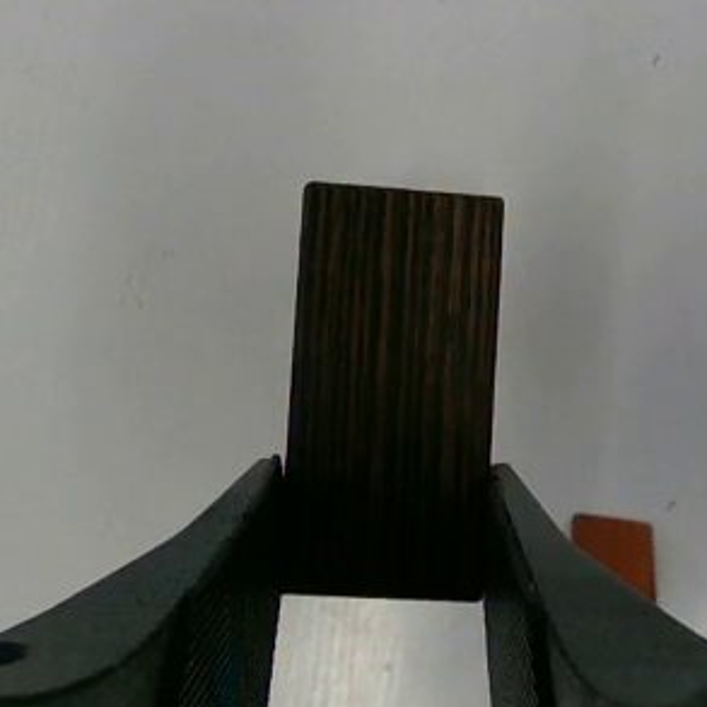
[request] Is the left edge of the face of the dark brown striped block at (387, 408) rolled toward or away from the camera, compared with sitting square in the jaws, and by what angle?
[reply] 4° toward
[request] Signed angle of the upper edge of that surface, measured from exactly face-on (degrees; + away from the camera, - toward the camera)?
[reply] 1
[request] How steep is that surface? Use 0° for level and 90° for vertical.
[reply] 10°
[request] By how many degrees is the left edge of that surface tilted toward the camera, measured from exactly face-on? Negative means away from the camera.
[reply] 2
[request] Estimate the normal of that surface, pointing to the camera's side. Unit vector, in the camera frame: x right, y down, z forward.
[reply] [0.00, -0.08, -1.00]
